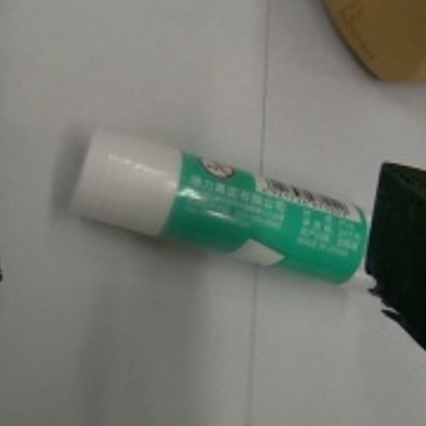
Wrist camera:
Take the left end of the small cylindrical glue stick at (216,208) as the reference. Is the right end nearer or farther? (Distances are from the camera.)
Farther

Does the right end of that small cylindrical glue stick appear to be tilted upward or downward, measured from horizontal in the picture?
Downward

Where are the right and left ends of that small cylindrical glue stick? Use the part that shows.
(364,253) and (82,166)

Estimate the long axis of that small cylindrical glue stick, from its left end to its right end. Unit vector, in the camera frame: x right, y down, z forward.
x=0.92, y=0.28, z=0.27

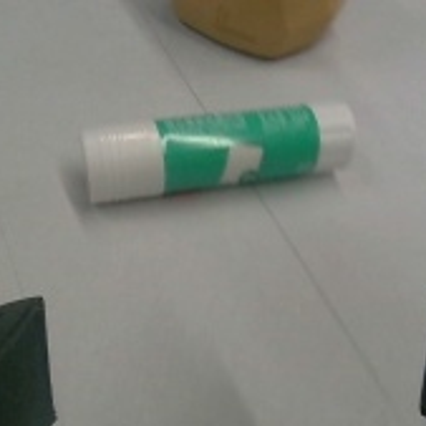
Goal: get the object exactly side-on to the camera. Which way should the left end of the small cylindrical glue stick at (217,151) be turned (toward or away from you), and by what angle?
Turn it 17 degrees away from me

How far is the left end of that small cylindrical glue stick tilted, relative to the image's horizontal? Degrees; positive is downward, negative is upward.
8

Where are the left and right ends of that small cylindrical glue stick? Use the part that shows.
(85,169) and (354,132)

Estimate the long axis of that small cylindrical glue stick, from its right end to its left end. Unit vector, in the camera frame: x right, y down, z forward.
x=-0.96, y=0.15, z=-0.26

